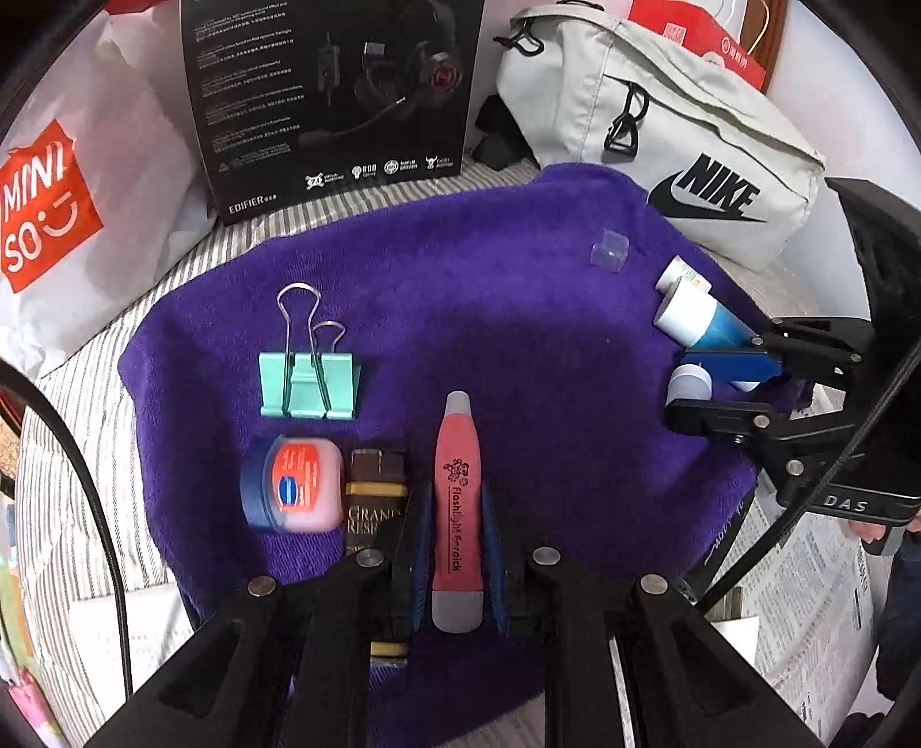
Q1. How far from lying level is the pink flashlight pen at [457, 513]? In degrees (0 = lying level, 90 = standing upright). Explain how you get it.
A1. Ends: lower [457, 633]; upper [457, 391]
Axis, upper to lower (right, down, forward): (0.01, 0.84, -0.54)
Up: (0.08, -0.57, -0.82)
Result: 2°.

